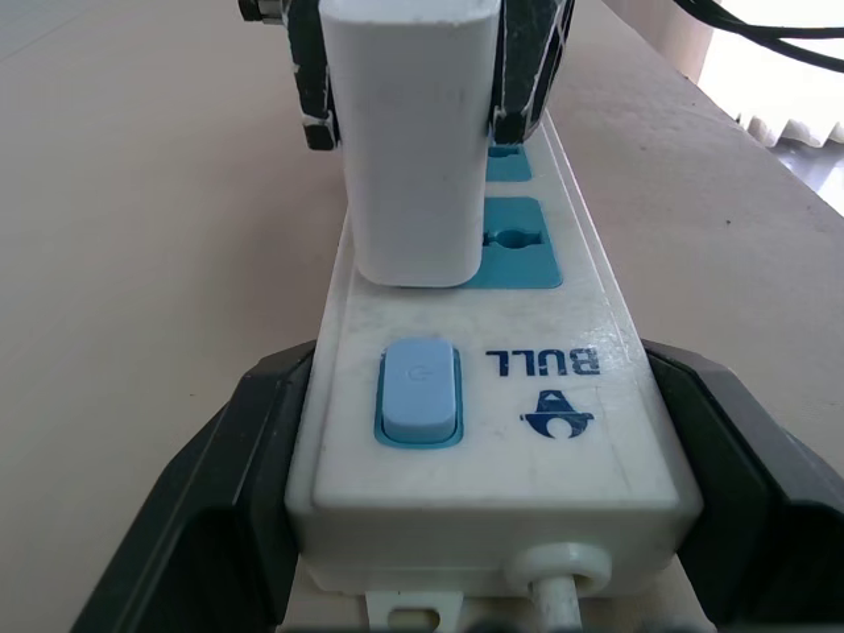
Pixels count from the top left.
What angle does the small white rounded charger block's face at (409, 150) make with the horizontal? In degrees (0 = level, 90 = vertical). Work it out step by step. Normal (right, down, forward): x=-0.08, y=0.74, z=-0.66
Up: x=-0.02, y=-0.72, z=-0.69
Result: 86°.
